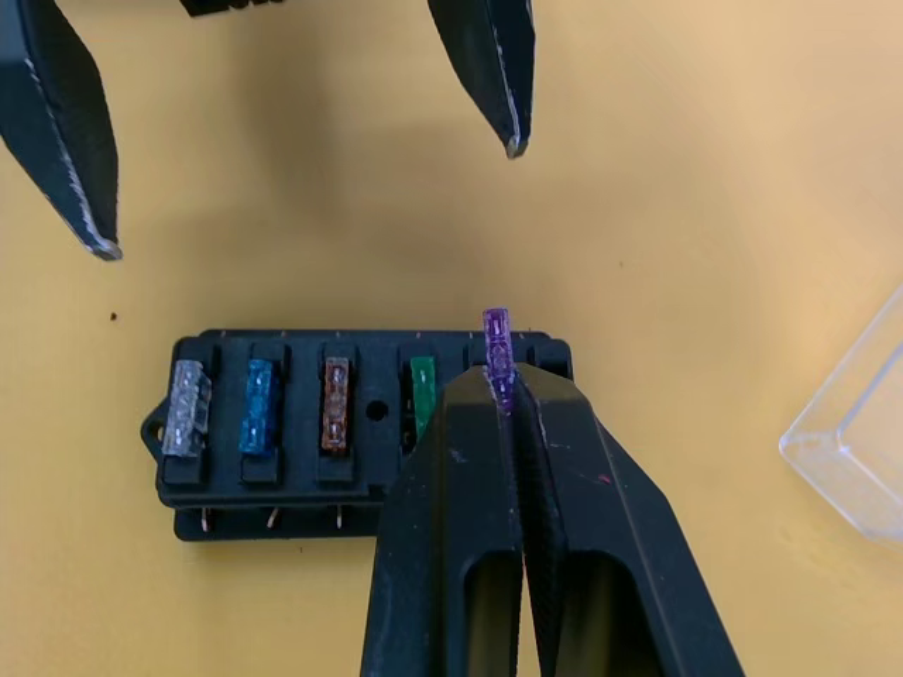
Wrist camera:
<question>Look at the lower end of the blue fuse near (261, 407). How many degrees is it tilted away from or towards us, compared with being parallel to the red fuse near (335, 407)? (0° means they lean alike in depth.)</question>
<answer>0°.</answer>
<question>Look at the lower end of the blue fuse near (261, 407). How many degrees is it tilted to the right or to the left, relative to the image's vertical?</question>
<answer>To the left by 6°.</answer>
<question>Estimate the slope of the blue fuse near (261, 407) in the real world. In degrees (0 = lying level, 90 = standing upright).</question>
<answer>5°.</answer>
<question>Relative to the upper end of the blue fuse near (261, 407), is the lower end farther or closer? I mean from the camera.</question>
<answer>Closer.</answer>
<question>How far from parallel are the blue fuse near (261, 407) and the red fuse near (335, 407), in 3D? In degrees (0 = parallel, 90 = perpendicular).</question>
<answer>0°.</answer>
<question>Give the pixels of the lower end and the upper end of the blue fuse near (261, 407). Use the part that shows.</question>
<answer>(257, 456) and (266, 360)</answer>
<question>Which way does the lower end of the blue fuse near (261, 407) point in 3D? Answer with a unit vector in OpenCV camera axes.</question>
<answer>(0.04, 0.92, -0.39)</answer>
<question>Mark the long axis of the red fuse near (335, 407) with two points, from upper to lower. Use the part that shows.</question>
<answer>(338, 358) and (333, 456)</answer>
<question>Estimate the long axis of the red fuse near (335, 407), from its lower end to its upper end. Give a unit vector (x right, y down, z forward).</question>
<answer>(-0.04, -0.92, 0.39)</answer>
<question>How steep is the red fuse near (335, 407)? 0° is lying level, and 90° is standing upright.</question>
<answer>5°.</answer>
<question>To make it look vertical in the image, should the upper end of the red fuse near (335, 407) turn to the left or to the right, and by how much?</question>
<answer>Turn it to the left by 2°.</answer>
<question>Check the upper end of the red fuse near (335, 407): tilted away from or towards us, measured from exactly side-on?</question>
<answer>Away from us.</answer>
